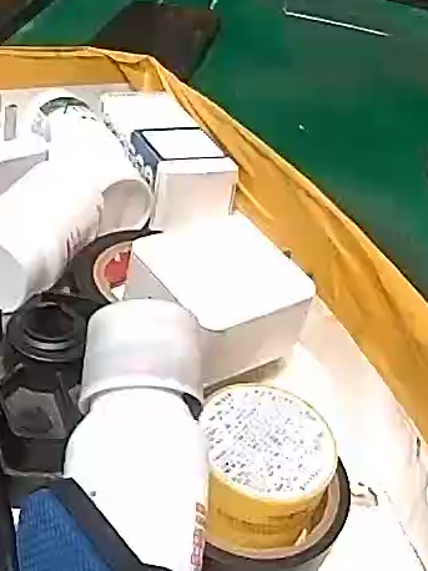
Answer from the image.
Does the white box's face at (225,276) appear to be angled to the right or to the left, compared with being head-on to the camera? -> to the right
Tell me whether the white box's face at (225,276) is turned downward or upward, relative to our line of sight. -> upward
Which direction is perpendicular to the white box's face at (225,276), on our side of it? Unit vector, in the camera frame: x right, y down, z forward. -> [0.27, -0.78, -0.57]
